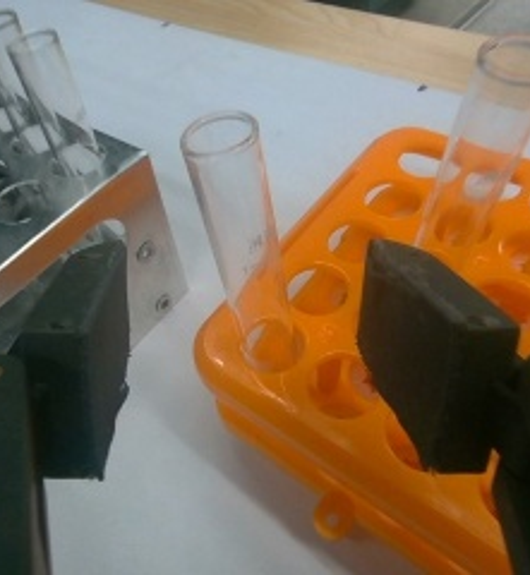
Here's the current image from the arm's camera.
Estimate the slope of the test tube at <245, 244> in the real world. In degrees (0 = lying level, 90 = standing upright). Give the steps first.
Ends: upper <212, 113>; lower <277, 371>
Axis, lower to upper (right, down, forward): [-0.14, -0.61, -0.78]
Up: [-0.08, -0.61, -0.79]
Result: 87 degrees
